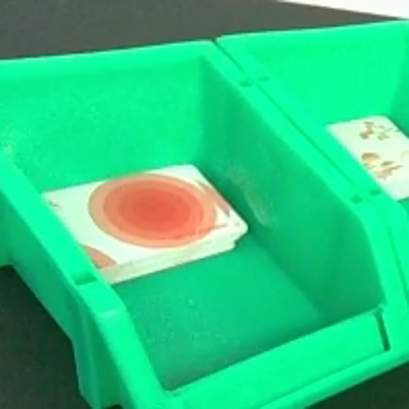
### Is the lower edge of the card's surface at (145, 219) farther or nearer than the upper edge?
Nearer

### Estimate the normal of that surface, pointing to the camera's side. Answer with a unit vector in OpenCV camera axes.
(0.06, -0.72, -0.70)

